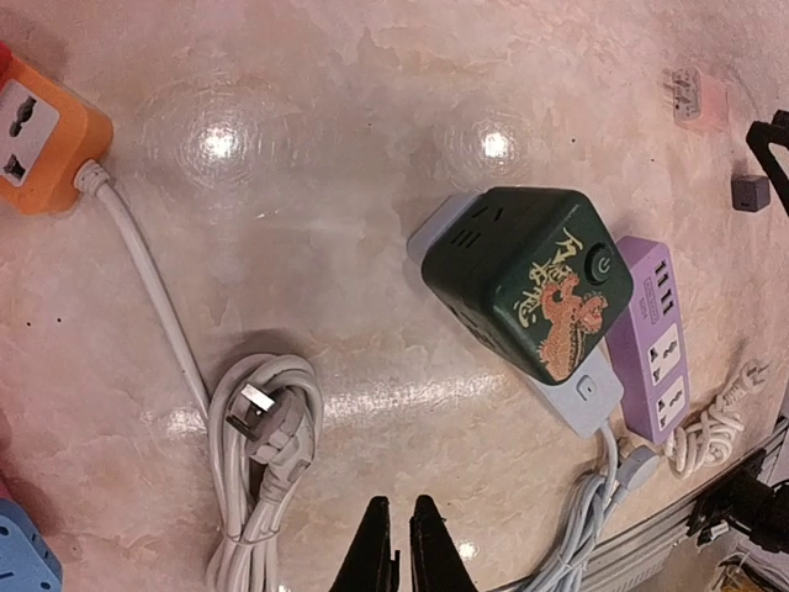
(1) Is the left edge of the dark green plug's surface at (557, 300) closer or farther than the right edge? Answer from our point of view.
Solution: closer
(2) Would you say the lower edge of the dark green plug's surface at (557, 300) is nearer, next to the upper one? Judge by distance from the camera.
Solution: no
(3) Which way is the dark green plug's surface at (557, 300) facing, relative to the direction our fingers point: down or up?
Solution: up
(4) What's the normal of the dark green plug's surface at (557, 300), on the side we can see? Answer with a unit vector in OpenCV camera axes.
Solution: (0.32, 0.22, -0.92)
